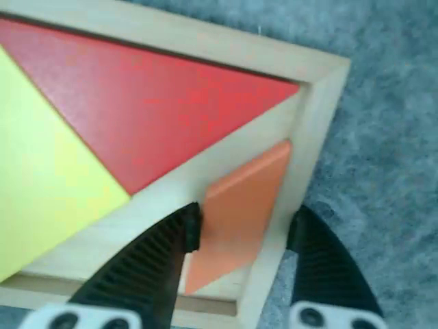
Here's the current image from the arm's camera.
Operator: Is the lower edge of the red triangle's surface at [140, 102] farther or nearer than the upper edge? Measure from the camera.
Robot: farther
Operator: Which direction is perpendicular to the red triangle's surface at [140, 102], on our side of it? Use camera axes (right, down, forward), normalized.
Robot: [-0.04, 0.38, -0.92]
